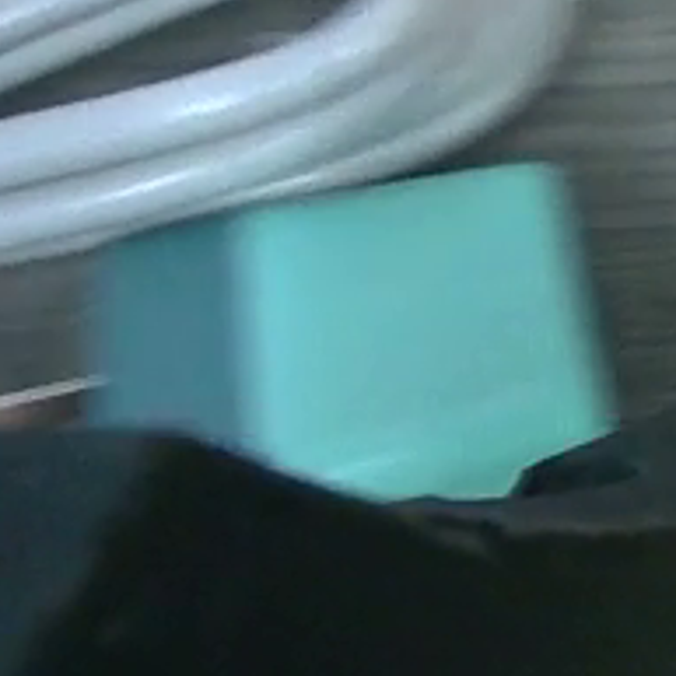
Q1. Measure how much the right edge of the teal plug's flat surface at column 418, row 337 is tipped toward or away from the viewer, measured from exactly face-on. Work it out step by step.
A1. Normal (right, down, forward): x=-0.08, y=-0.10, z=-0.99
Result: 2° toward the viewer

